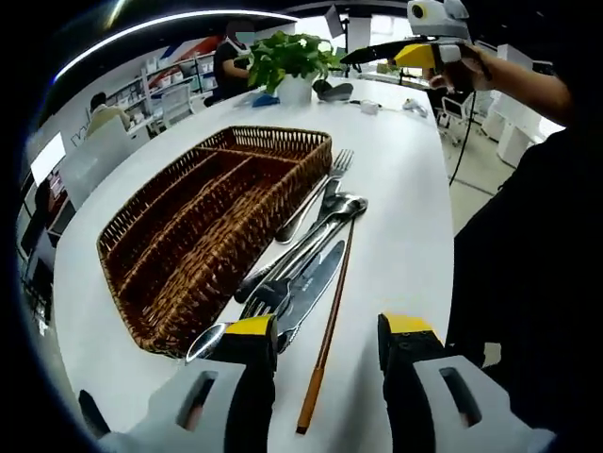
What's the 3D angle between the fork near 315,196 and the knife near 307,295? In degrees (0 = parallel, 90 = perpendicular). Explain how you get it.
Ends: lower 278,242; upper 353,151
Axis, upper to lower (right, down, forward): (-0.50, 0.67, -0.55)
Other ends: upper 341,239; lower 272,349
Other axis, lower to upper: (0.53, -0.66, 0.53)
Result: 2°
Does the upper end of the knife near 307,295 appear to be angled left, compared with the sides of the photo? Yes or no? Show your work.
Ends: upper 341,239; lower 272,349
Result: No
